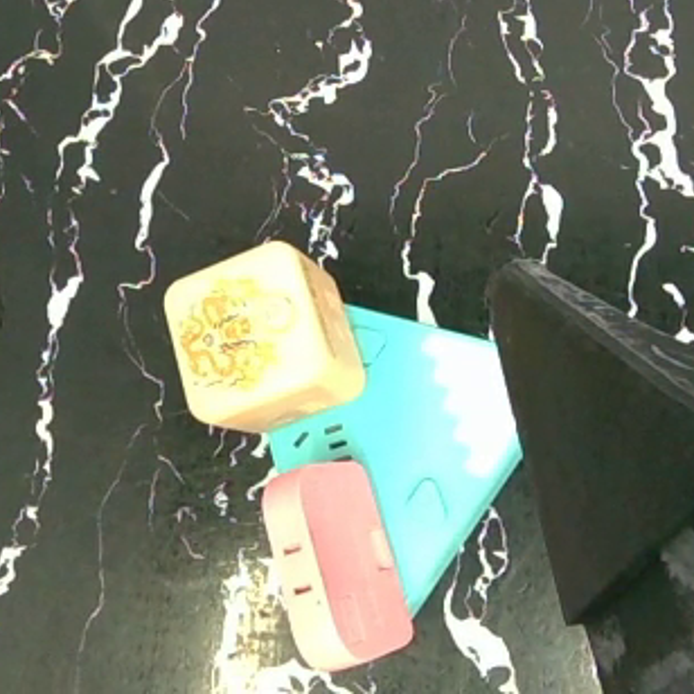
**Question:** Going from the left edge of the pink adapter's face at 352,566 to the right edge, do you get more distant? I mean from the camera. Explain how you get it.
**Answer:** Normal (right, down, forward): (0.82, -0.37, -0.43)
Result: Yes

